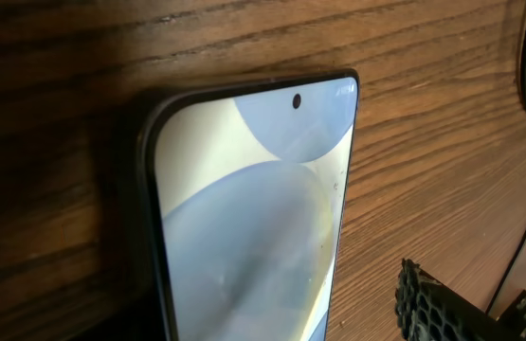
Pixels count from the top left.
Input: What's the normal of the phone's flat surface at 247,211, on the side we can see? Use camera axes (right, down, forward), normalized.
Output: (0.60, 0.31, -0.74)
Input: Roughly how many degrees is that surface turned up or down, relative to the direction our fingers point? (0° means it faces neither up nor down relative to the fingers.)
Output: 1 degree up.
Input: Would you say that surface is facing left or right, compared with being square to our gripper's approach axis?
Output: Right.
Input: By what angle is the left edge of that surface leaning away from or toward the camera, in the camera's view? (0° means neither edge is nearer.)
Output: 39 degrees toward.
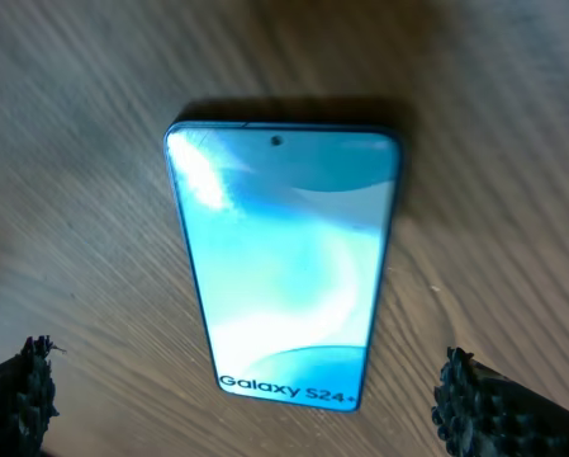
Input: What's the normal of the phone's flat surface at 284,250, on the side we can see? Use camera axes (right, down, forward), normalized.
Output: (-0.15, 0.60, -0.78)
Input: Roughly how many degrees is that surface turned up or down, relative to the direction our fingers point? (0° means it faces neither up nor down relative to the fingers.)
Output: 12 degrees down.
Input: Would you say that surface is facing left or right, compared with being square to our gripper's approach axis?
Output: Left.
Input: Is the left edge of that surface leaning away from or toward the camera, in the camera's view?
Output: Away.
